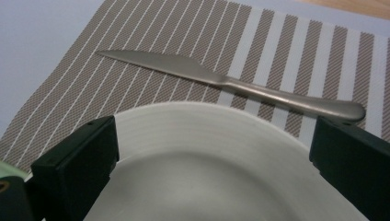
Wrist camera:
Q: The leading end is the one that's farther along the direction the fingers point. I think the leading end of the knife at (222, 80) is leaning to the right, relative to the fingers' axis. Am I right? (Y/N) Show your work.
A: Ends: left (98, 44); right (362, 121)
Axis, right to left (right, down, forward): x=-0.93, y=-0.31, z=0.18
Fingers: x=-0.01, y=-0.31, z=0.95
Result: N
